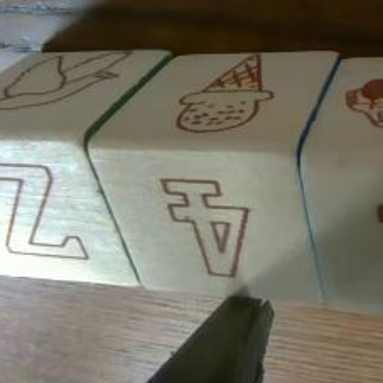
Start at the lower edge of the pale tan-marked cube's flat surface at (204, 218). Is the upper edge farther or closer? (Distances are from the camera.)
Closer.

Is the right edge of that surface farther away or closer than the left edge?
Closer.

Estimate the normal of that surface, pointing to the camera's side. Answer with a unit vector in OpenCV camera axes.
(-0.40, 0.60, -0.69)

